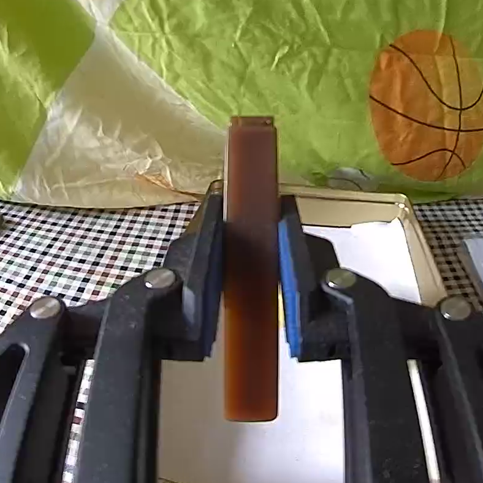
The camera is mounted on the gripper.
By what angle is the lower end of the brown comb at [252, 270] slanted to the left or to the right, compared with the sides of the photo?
1 degree to the right
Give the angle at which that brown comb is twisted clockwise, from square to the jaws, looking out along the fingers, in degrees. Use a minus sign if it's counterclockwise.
-1
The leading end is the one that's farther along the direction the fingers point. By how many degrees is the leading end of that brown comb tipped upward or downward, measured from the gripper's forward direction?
51 degrees upward
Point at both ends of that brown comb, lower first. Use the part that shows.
[254, 421] and [250, 117]
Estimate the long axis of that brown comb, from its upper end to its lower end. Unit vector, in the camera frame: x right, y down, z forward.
[0.01, 1.00, -0.07]
